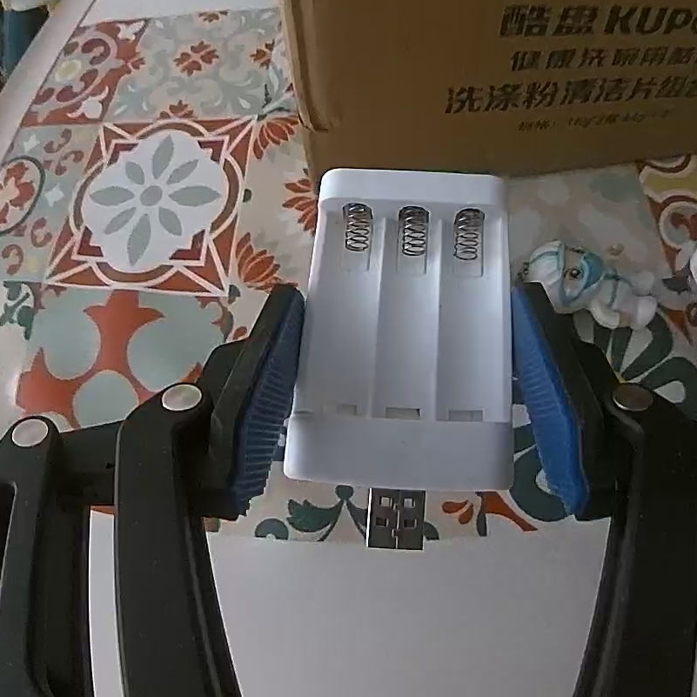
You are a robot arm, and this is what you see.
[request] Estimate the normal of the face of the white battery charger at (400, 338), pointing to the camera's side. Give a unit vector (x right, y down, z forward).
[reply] x=-0.03, y=-0.17, z=-0.99
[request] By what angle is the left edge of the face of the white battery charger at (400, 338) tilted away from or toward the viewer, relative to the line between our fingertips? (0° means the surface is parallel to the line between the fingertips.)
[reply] Toward by 3°
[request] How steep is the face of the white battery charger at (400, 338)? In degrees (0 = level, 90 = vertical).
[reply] 11°
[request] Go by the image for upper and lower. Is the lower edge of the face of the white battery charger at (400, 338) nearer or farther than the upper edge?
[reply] Nearer
